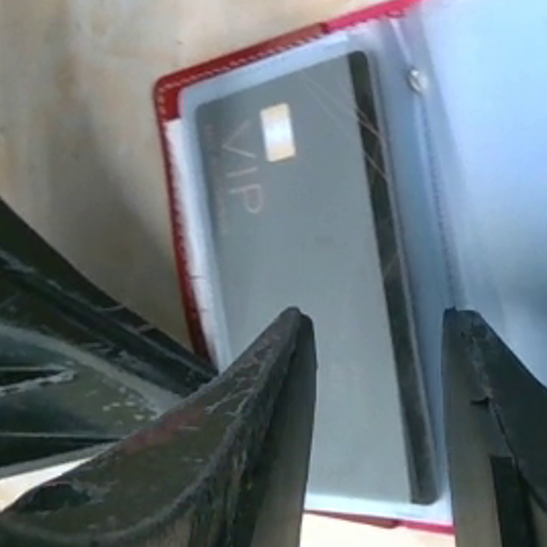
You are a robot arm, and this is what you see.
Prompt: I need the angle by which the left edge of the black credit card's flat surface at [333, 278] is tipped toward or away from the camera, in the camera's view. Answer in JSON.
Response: {"direction": "away", "degrees": 43}

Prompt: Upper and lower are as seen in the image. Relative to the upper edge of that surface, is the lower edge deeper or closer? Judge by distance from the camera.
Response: deeper

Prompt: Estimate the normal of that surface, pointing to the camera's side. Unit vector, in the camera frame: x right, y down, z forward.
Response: (-0.72, 0.15, -0.68)

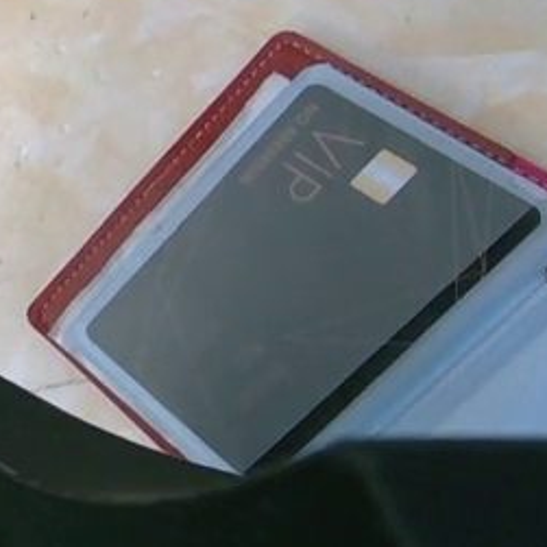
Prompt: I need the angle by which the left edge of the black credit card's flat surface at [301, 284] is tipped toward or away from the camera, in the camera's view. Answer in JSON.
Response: {"direction": "away", "degrees": 8}

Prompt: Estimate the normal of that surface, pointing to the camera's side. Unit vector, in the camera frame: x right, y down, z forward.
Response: (-0.15, -0.13, -0.98)

